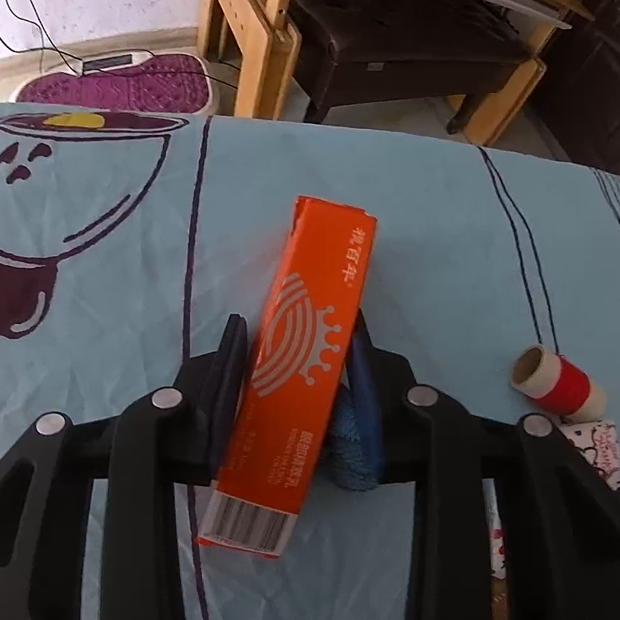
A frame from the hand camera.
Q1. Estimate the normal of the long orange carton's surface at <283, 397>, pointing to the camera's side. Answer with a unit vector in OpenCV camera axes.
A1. (0.12, -0.30, -0.95)

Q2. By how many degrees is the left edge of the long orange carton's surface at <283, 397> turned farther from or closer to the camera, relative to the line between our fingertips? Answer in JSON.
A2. {"direction": "closer", "degrees": 4}

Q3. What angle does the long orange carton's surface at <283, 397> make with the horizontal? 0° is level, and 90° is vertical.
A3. 9 degrees

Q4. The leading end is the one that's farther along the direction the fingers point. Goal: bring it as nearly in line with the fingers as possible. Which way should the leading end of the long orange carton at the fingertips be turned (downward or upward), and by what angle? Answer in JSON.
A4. {"turn": "down", "degrees": 45}

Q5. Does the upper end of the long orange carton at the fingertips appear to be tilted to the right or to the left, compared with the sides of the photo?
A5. right

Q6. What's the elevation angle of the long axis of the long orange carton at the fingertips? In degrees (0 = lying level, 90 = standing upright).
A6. 3 degrees

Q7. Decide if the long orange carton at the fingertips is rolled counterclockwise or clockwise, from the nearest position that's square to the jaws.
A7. CW

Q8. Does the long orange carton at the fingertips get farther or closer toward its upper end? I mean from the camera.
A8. farther

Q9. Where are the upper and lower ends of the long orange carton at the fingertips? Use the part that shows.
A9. <335, 202> and <241, 555>

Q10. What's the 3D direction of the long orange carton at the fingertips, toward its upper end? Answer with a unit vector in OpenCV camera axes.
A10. (0.23, -0.92, 0.31)

